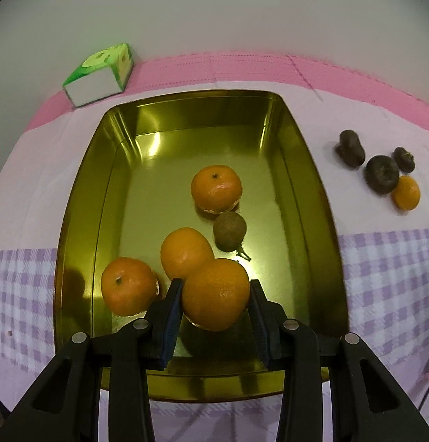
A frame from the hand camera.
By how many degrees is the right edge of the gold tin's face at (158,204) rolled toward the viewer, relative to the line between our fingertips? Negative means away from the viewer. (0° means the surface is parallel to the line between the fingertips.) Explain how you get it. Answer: Normal (right, down, forward): [-0.02, -0.42, -0.91]
Line between the fingertips: [1.00, 0.01, 0.01]
Result: 2
